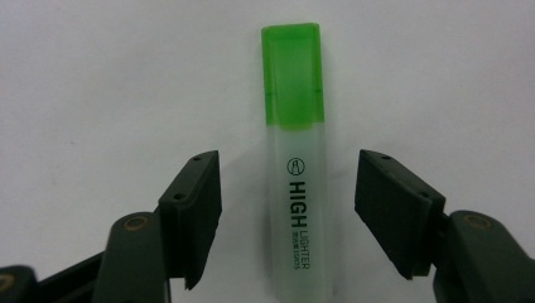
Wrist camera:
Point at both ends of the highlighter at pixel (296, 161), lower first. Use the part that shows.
(301, 302) and (292, 24)
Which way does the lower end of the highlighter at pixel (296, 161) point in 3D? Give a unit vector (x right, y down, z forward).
[0.04, 1.00, 0.03]
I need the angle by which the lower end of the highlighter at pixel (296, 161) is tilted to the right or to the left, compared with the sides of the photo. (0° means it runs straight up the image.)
right by 2°
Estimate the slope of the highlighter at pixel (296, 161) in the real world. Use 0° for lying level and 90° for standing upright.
4°
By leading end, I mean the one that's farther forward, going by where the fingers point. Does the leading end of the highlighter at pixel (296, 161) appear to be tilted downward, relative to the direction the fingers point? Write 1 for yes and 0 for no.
0
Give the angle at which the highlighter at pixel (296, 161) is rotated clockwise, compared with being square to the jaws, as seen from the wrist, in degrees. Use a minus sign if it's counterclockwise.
-2
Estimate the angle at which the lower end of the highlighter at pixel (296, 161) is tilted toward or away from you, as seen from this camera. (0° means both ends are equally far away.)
away by 5°
